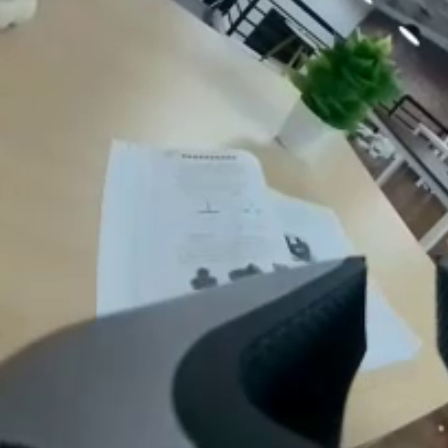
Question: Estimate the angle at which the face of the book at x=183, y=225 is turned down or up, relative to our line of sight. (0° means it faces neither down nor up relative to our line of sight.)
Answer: Up by 42°

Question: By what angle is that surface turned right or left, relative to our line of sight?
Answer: Right by 4°

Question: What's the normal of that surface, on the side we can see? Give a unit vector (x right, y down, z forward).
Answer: x=0.12, y=-0.67, z=-0.73

